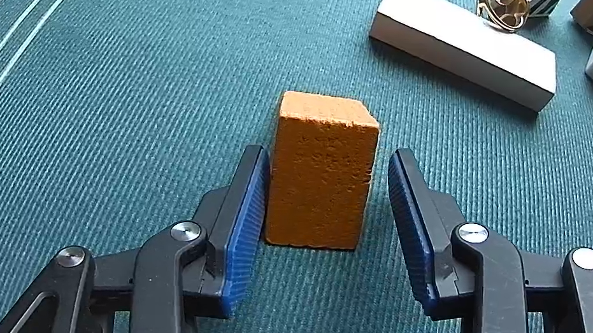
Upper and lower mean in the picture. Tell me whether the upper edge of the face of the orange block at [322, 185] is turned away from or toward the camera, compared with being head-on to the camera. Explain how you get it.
Normal (right, down, forward): [-0.01, 0.37, -0.93]
Result: Toward the camera.
